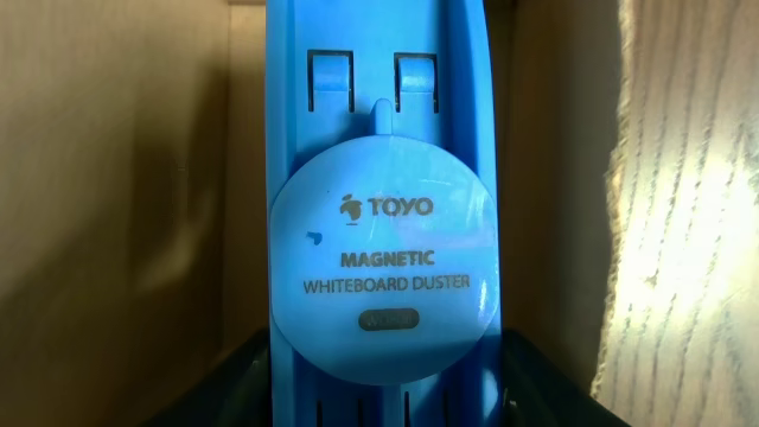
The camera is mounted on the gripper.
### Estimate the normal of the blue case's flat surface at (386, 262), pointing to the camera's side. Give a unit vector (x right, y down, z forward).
[0.05, -0.03, -1.00]

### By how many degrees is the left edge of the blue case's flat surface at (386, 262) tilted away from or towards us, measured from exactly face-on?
towards by 4°

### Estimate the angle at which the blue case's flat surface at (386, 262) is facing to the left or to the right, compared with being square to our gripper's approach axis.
right by 4°

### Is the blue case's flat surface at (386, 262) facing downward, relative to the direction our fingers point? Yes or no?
no

